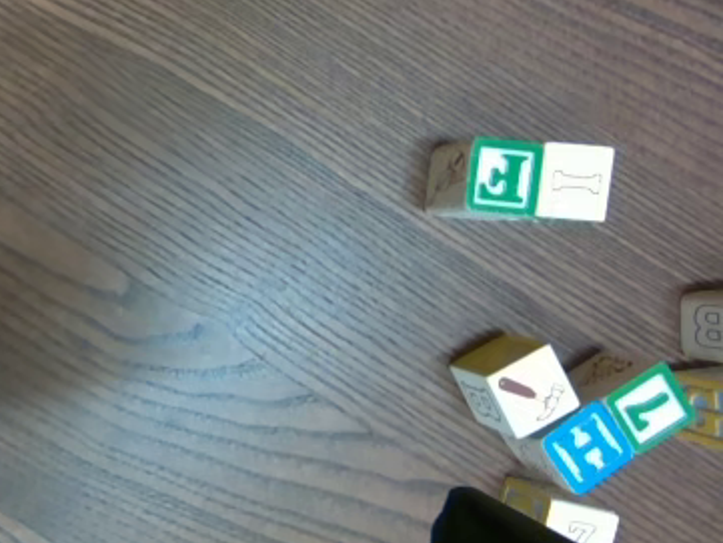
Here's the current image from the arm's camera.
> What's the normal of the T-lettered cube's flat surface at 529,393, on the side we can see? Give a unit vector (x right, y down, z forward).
x=0.40, y=0.00, z=-0.92
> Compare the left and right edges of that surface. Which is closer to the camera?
Left.
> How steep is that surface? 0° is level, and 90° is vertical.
2°.
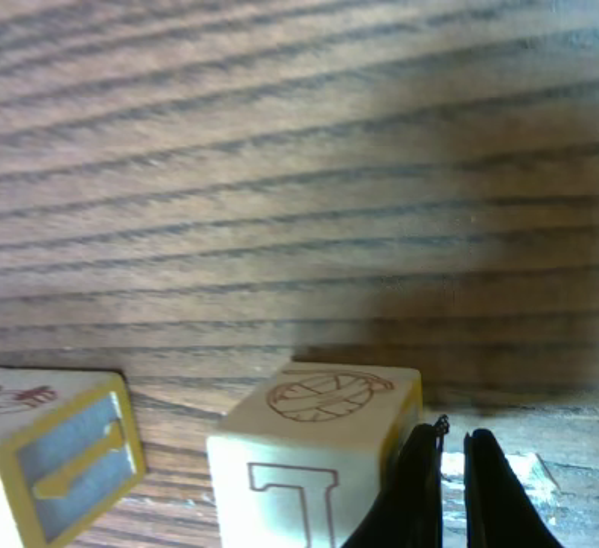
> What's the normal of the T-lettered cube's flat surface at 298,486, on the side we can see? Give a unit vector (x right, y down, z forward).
x=-0.47, y=0.16, z=-0.87
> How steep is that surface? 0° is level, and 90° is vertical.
6°.
